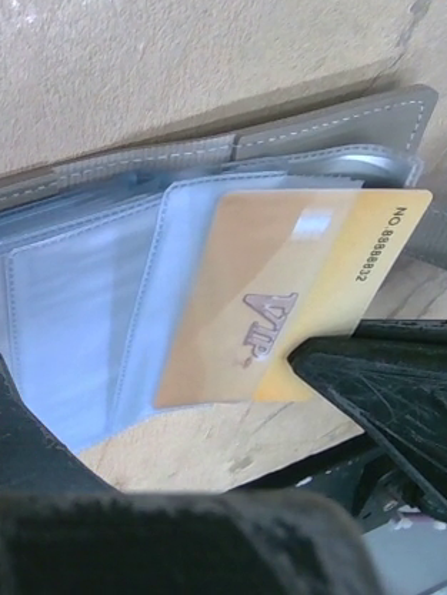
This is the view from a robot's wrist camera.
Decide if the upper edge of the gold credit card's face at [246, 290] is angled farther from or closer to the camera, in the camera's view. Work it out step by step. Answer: Normal (right, down, forward): (0.31, 0.68, -0.66)
Result: closer to the camera
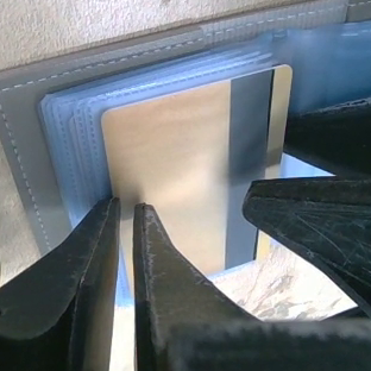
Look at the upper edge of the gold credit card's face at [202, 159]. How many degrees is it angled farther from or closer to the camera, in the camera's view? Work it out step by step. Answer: Normal (right, down, forward): (0.34, 0.64, -0.68)
Result: 41° closer to the camera
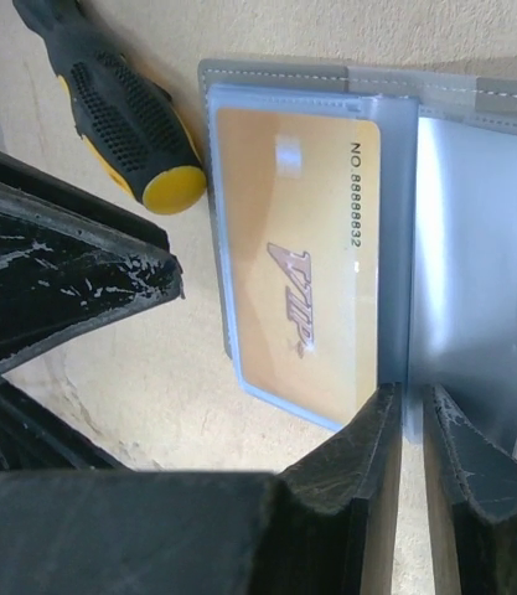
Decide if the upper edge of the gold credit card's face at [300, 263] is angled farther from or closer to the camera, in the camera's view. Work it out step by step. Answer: Normal (right, down, forward): (-0.74, 0.32, -0.59)
Result: closer to the camera
